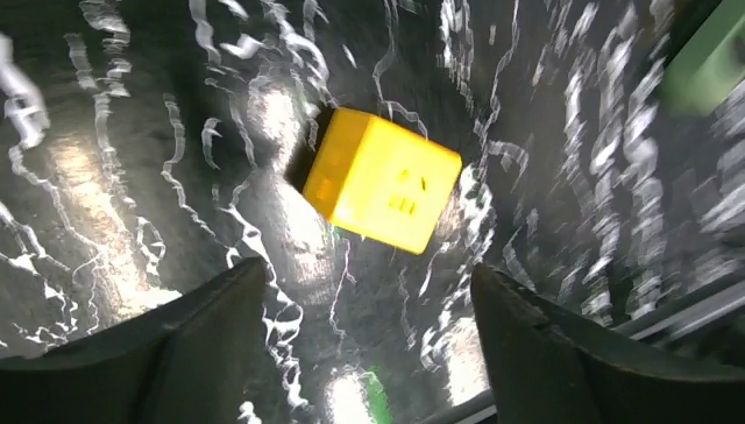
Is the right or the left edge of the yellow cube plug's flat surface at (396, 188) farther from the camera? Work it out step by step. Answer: Normal (right, down, forward): [0.39, 0.25, -0.89]
Result: Right
